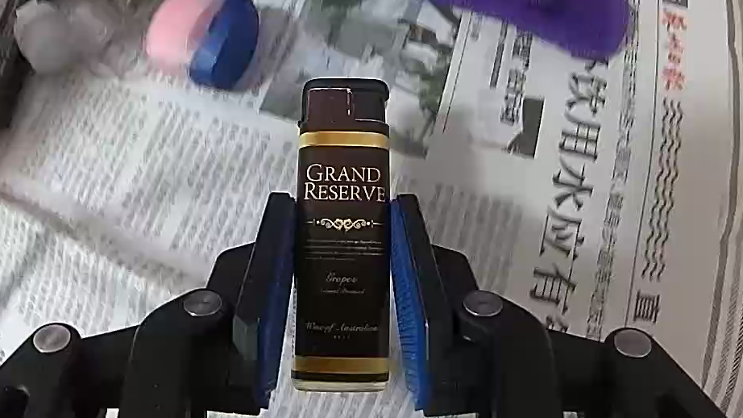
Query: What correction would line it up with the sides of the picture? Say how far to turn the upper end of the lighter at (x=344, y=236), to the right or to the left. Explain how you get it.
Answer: Ends: upper (x=344, y=78); lower (x=345, y=392)
Result: 0°
